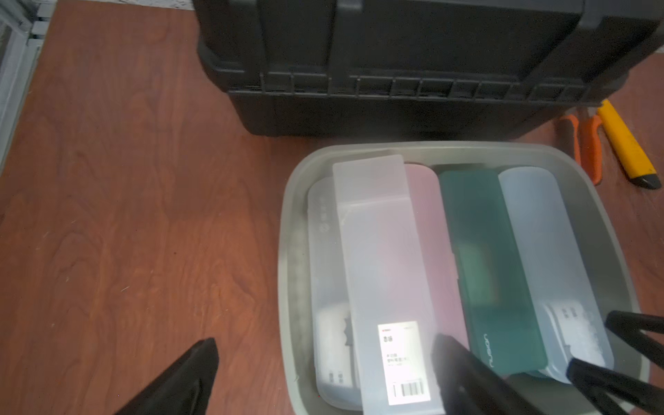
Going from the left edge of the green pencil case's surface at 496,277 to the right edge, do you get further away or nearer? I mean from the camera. Further away.
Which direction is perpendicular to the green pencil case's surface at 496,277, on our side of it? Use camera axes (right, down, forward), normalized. x=0.11, y=-0.29, z=-0.95
